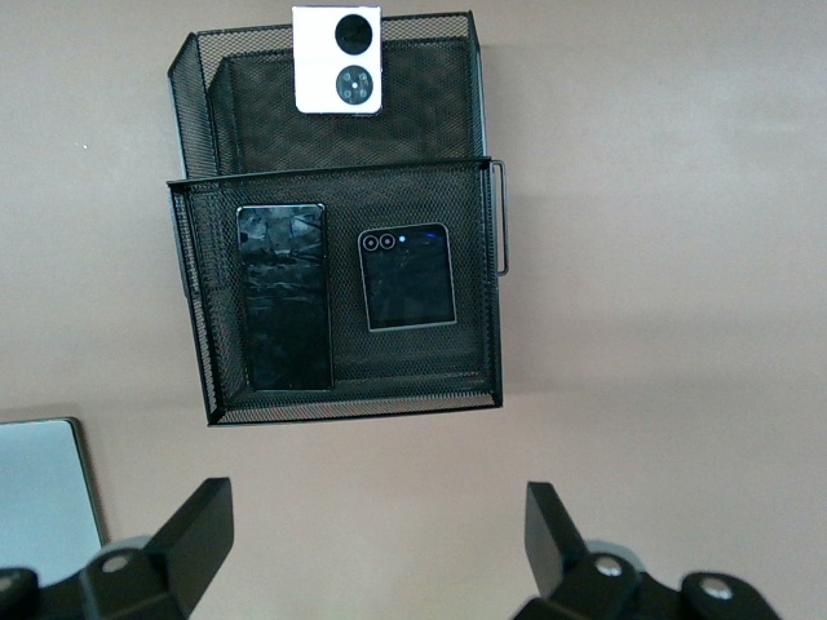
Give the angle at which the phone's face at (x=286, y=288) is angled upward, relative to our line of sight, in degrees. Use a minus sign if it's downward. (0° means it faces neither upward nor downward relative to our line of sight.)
-10
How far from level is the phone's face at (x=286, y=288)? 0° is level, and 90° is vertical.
1°.
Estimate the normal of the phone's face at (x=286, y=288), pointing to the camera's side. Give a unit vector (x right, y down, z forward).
(-0.02, 0.20, -0.98)
